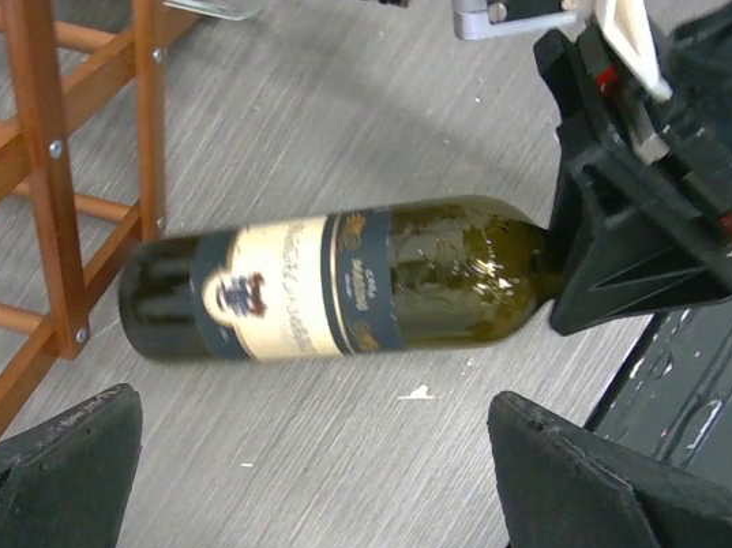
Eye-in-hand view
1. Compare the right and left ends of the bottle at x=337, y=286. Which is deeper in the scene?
Left
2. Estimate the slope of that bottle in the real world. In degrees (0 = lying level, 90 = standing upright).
15°
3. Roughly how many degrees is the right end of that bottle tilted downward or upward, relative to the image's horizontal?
6° up
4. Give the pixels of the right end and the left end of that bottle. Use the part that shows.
x=561, y=262 and x=119, y=310
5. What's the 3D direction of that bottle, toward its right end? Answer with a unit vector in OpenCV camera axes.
x=0.97, y=-0.11, z=-0.22
